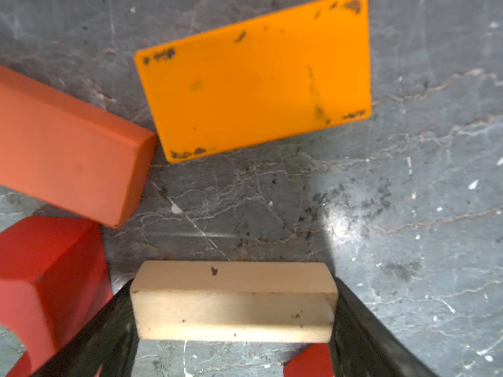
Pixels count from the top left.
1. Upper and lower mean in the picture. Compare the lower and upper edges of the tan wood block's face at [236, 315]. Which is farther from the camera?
lower
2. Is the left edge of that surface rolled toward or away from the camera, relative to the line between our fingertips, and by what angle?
2 deg away
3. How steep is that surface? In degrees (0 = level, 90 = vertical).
2 deg
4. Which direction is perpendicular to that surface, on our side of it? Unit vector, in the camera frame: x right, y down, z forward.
x=0.04, y=0.40, z=-0.92
